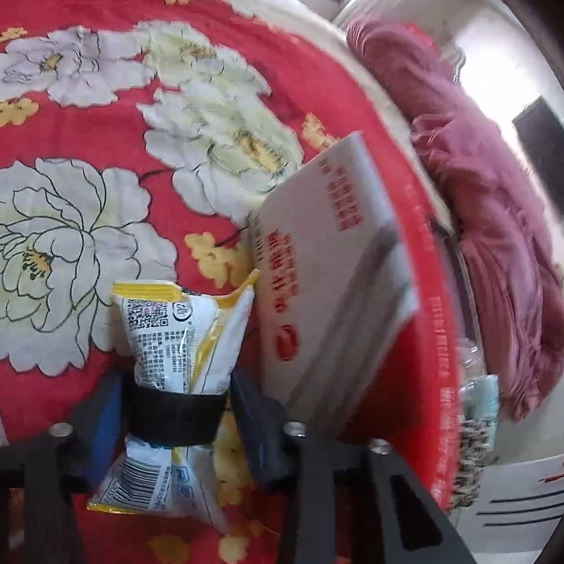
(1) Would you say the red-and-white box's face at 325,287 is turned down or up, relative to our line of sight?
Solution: Up.
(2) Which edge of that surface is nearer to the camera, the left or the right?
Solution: Right.
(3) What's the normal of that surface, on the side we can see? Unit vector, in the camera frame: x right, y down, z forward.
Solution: [-0.69, -0.16, -0.71]
